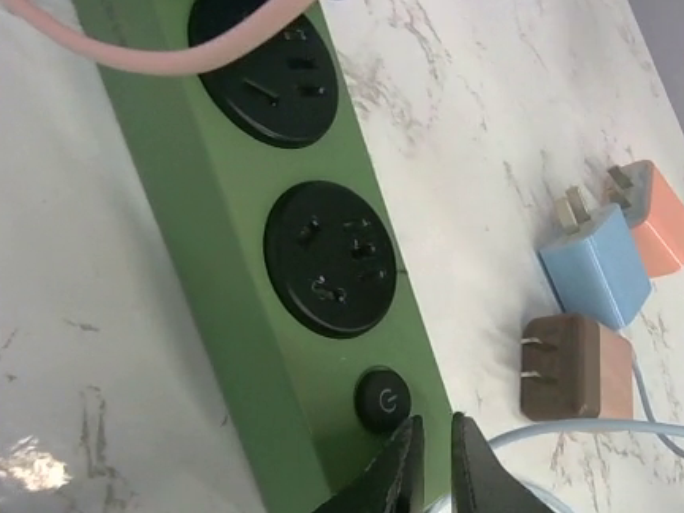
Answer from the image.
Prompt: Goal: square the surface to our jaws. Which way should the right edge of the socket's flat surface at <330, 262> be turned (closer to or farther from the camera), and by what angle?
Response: Turn it closer to the camera by 47°

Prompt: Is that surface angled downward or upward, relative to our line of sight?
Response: Upward

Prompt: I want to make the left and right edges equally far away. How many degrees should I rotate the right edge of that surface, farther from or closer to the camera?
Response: Turn it closer to the camera by 39°

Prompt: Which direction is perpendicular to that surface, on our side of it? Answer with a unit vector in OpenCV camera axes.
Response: [0.62, -0.27, -0.74]

